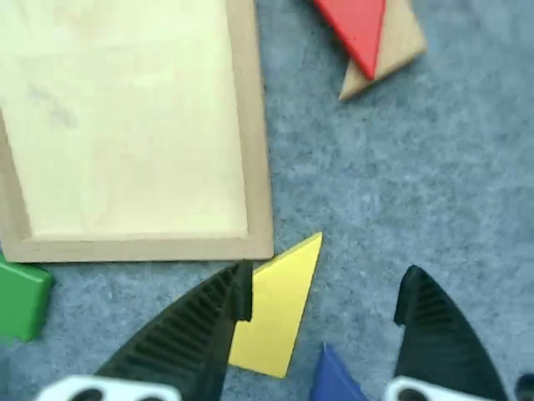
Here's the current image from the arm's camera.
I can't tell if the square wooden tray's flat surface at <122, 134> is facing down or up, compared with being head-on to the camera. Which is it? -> down
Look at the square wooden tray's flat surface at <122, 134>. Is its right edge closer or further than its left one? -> closer
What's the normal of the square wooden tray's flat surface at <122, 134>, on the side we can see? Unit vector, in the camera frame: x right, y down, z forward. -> (-0.11, 0.28, -0.95)
